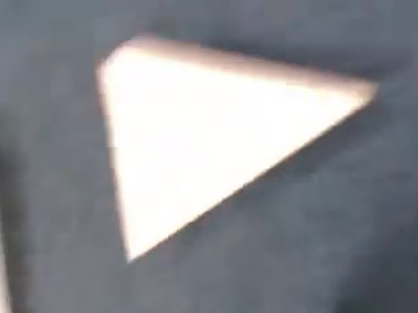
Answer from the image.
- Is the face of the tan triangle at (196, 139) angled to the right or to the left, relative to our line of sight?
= left
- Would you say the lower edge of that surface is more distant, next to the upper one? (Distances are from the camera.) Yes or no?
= yes
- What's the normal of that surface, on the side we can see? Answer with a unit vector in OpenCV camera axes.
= x=-0.42, y=0.47, z=-0.78
